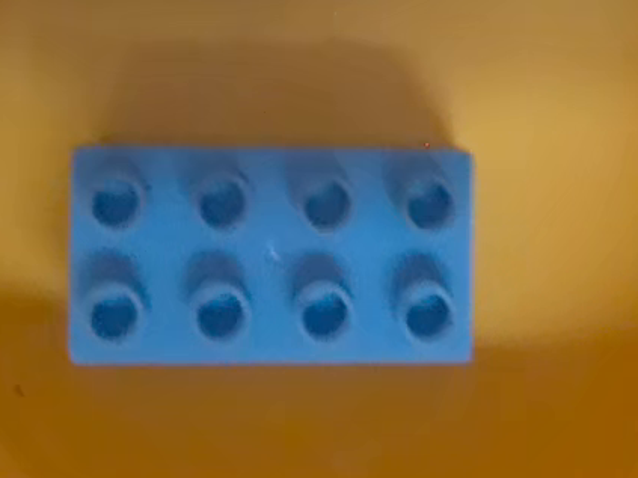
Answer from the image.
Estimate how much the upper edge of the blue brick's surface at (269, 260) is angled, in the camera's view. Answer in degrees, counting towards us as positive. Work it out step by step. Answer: Normal (right, down, forward): [0.01, 0.10, -0.99]
Result: 7
